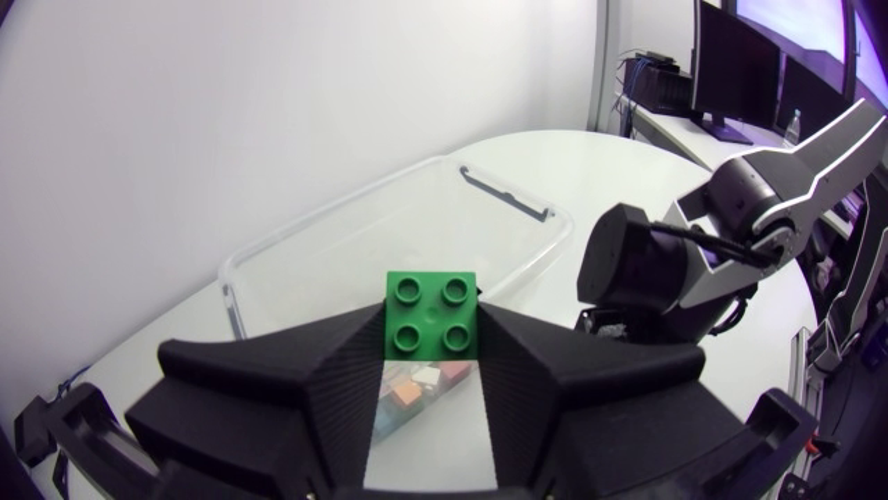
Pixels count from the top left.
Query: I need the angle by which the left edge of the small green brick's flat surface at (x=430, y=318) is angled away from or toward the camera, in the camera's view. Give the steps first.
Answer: Normal (right, down, forward): x=0.08, y=-0.27, z=-0.96
Result: toward by 2 degrees
